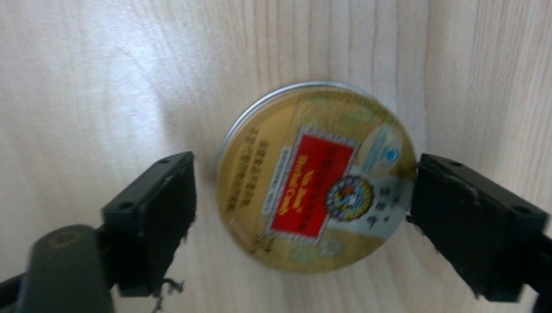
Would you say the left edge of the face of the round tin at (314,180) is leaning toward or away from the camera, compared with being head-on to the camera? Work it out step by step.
Normal (right, down, forward): x=0.10, y=0.36, z=-0.93
Result: Toward the camera.
